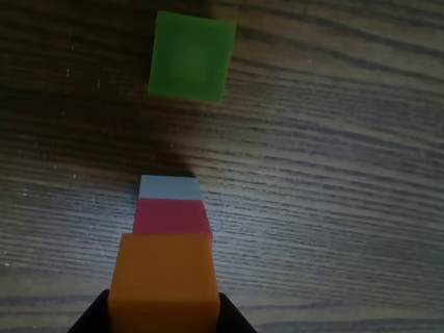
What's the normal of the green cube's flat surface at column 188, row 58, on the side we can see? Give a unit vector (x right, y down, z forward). x=0.18, y=0.33, z=-0.93
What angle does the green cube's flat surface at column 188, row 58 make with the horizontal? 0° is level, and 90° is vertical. 1°.
